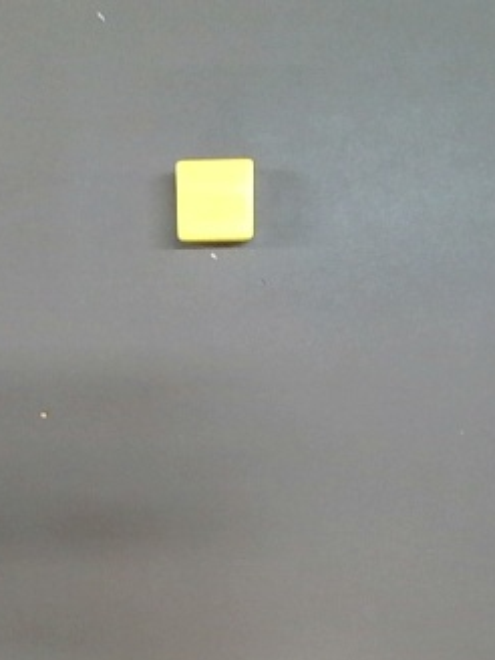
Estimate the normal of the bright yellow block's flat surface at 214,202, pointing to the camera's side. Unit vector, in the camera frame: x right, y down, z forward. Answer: x=-0.02, y=0.19, z=-0.98
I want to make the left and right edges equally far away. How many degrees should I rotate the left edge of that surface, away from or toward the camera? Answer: turn it 3° toward the camera
